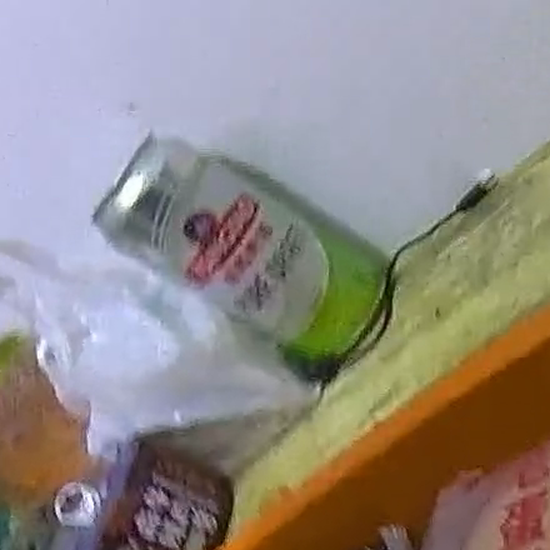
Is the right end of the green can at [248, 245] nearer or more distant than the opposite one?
more distant
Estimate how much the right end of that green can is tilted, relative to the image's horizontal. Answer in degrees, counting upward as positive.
-32
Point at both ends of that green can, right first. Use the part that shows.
[374, 327] and [121, 168]
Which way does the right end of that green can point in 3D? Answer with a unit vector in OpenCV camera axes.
x=0.81, y=0.55, z=0.22
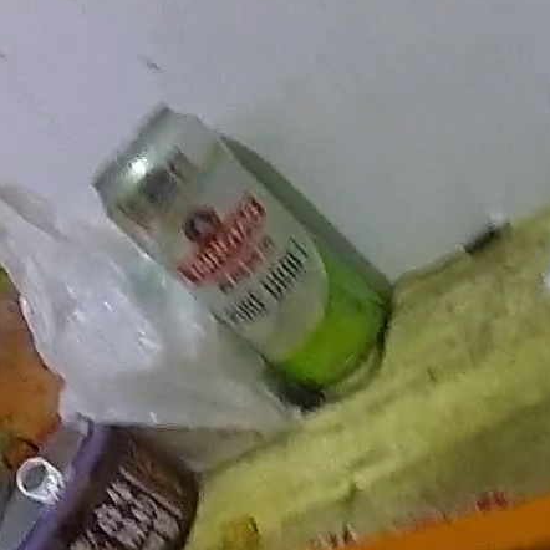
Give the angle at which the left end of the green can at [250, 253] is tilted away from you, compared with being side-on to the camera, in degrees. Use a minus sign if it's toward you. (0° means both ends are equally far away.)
-15
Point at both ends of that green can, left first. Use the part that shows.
[128, 138] and [373, 368]
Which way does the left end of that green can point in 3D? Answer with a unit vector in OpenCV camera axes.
x=-0.71, y=-0.65, z=-0.28
